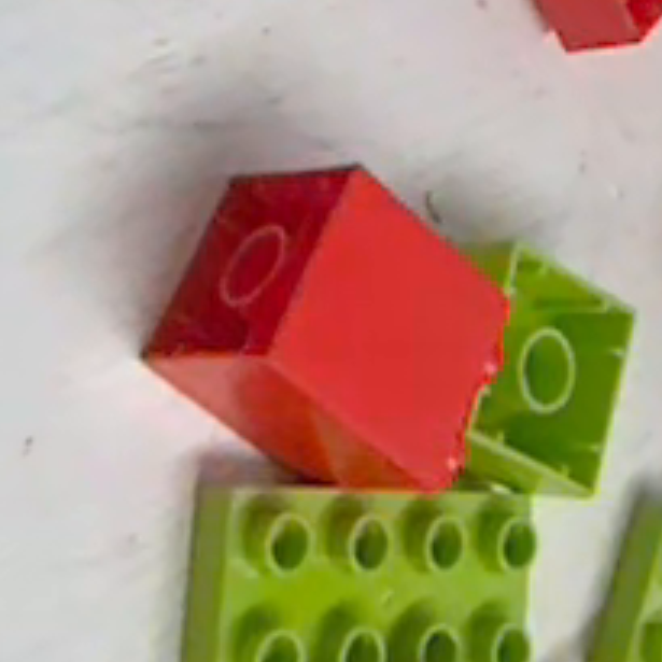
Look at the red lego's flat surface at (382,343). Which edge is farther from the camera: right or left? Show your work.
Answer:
Normal (right, down, forward): x=0.66, y=0.02, z=-0.75
Result: right
